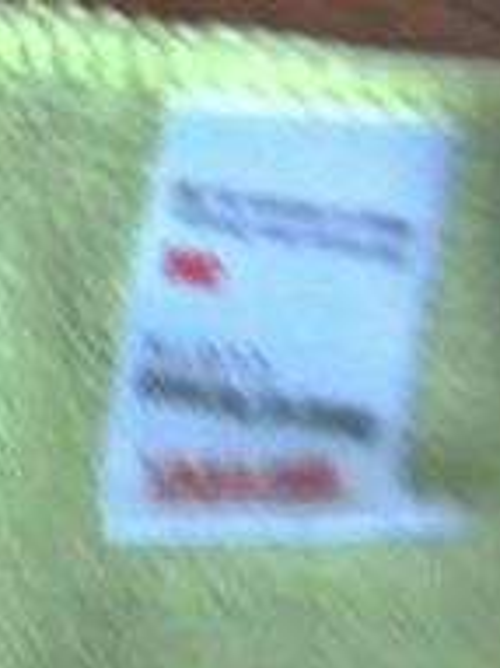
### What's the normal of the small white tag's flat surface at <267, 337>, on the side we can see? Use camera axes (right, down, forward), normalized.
(0.20, -0.35, -0.92)

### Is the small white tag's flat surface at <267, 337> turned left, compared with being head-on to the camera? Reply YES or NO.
NO

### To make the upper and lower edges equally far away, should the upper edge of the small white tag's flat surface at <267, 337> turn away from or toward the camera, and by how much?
turn it toward the camera by 21°

